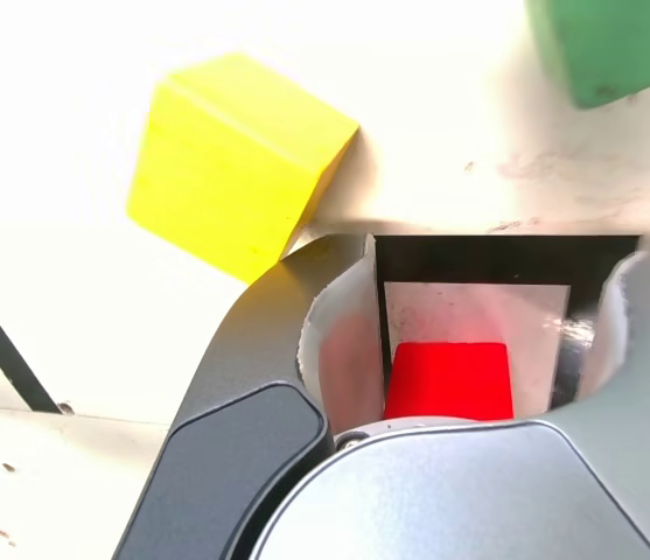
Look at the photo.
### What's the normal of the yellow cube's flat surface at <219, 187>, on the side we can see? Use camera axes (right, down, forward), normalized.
x=-0.27, y=0.52, z=-0.81

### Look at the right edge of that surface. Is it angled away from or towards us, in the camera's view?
Towards.

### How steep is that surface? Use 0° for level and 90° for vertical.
1°.

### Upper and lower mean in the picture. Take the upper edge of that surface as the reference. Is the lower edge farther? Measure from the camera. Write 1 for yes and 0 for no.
1

